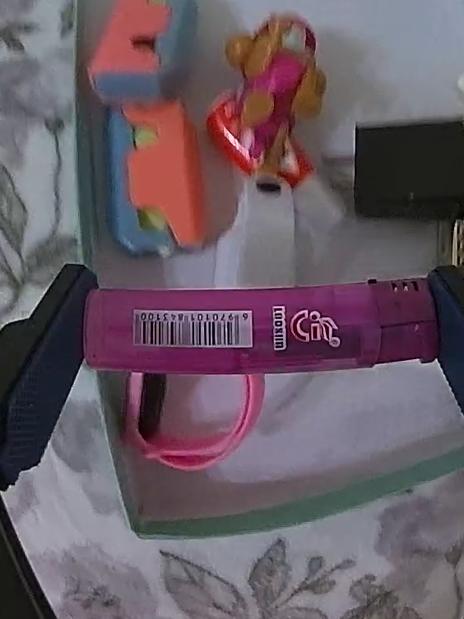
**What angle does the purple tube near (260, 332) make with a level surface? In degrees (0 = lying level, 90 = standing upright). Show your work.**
Ends: left (84, 331); right (435, 318)
Axis, right to left (right, down, forward): (-1.00, 0.02, 0.00)
Up: (0.11, -0.12, -0.99)
Result: 6 degrees

